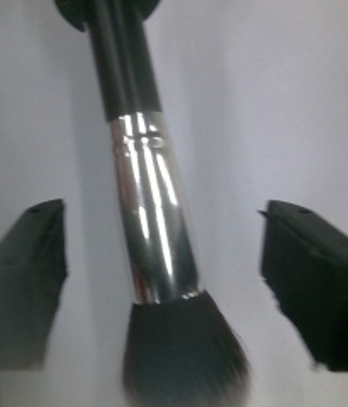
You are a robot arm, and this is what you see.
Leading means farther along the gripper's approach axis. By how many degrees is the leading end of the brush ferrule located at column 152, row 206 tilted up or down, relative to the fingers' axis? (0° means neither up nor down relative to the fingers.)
up by 68 deg
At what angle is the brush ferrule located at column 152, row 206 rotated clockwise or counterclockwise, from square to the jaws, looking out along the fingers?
counterclockwise by 10 deg
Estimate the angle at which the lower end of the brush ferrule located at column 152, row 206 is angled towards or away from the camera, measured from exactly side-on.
towards by 3 deg
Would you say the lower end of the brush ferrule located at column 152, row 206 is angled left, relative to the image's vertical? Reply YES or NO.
NO
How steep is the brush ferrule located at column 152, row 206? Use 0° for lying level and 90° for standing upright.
2 deg
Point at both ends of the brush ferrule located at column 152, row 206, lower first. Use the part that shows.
column 167, row 301 and column 136, row 112
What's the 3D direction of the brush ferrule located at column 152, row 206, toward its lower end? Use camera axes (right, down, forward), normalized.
x=0.16, y=0.99, z=-0.05
